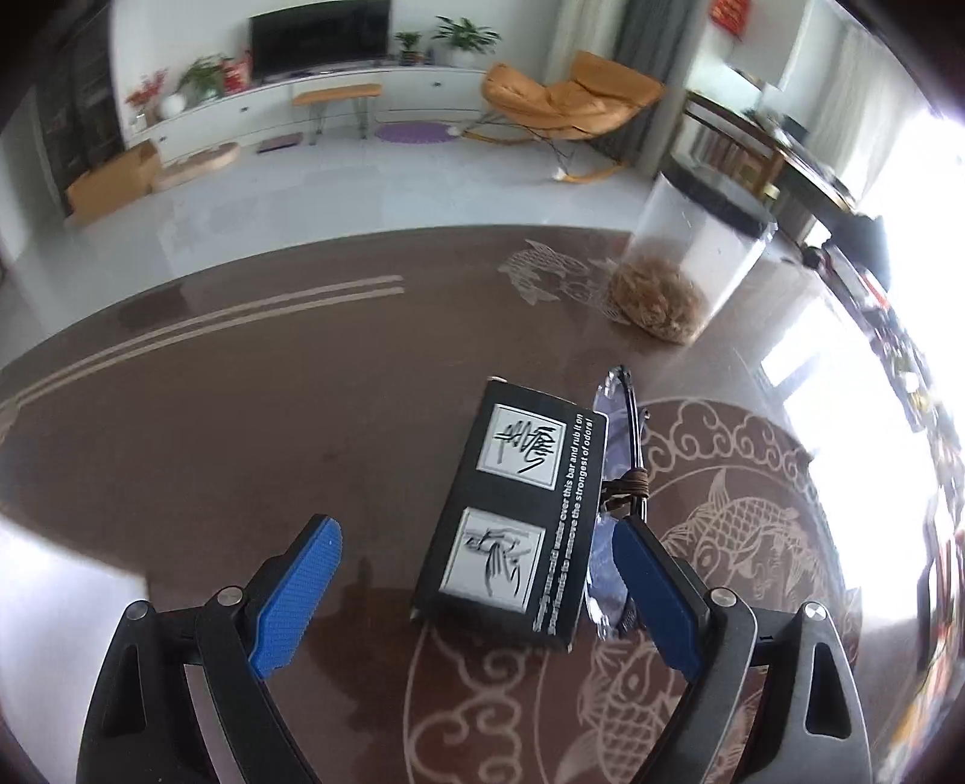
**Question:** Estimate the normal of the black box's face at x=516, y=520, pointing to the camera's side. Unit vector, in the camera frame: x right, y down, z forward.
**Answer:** [0.16, -0.55, -0.82]

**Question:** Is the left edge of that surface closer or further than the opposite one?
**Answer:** closer

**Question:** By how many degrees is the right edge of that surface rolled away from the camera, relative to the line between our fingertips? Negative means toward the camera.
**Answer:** 7

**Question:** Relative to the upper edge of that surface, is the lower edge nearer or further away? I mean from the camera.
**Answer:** nearer

